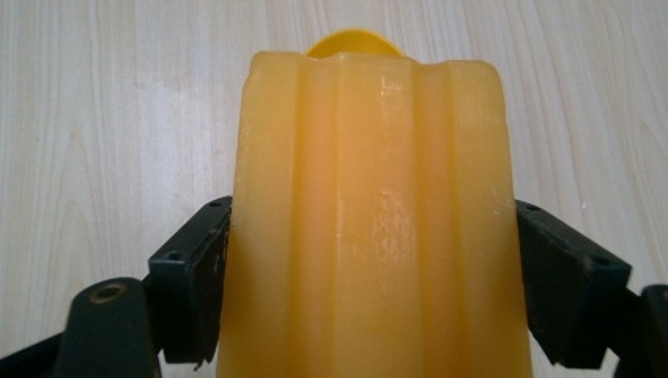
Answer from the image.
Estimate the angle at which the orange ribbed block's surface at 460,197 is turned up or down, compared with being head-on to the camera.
10° up.

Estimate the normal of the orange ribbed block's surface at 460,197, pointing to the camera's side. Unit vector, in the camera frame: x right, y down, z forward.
[0.01, -0.18, -0.98]

